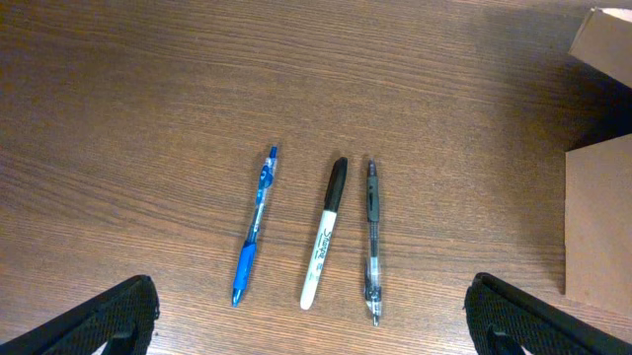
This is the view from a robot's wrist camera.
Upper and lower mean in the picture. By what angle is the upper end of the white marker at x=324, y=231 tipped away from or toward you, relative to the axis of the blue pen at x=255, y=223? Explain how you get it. Ends: upper x=343, y=157; lower x=305, y=309
Axis, lower to upper (right, down, forward): [0.25, -0.96, 0.14]
Other ends: upper x=274, y=146; lower x=234, y=306
Other axis, lower to upper: [0.22, -0.97, 0.14]
Result: 0°
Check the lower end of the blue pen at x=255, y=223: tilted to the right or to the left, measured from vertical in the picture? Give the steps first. Ends: lower x=234, y=306; upper x=274, y=146
Result: left
